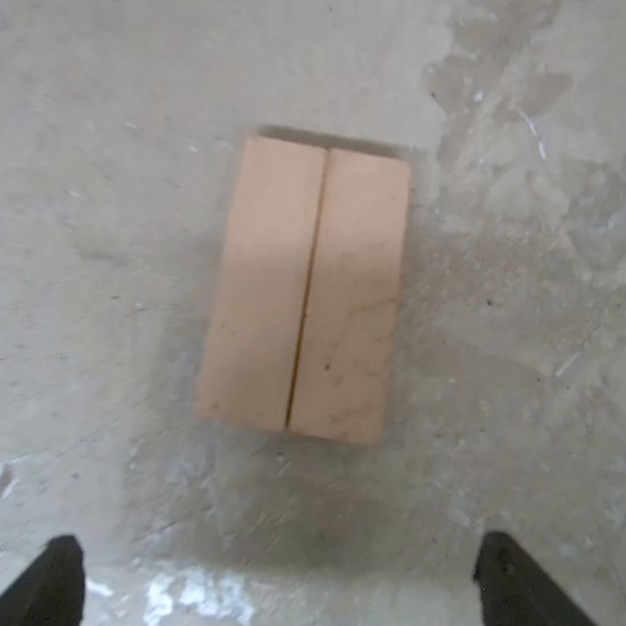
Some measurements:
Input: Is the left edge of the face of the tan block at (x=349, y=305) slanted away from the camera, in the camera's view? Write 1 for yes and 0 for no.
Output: 0
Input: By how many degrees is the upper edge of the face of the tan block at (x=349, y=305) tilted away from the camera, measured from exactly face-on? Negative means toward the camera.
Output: 6
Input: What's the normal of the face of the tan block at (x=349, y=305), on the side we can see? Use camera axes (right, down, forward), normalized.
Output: x=0.09, y=-0.10, z=-0.99
